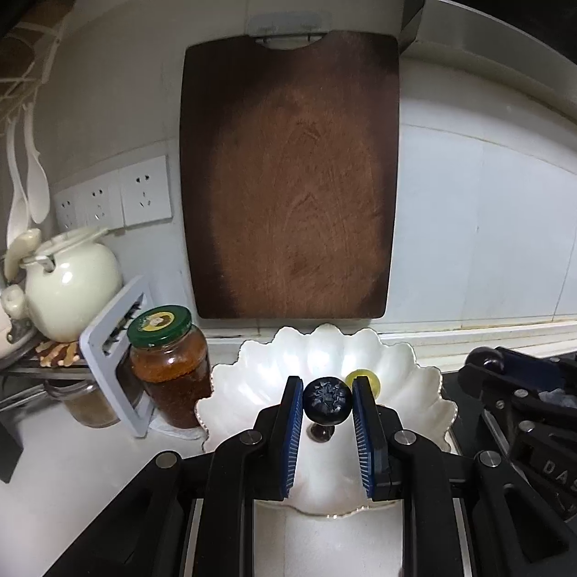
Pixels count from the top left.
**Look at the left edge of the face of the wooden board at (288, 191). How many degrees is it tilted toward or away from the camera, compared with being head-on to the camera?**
5° away from the camera.

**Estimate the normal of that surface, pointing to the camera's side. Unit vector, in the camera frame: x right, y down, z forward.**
x=-0.08, y=0.39, z=-0.92

